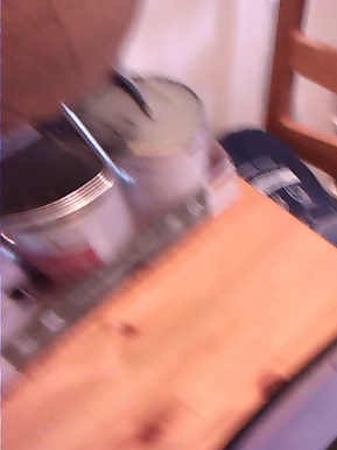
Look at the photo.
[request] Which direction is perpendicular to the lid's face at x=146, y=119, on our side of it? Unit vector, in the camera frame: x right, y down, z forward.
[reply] (-0.12, -0.60, -0.79)
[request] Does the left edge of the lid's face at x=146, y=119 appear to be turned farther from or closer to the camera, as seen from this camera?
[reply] farther
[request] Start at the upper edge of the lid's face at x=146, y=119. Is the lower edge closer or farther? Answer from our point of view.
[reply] closer
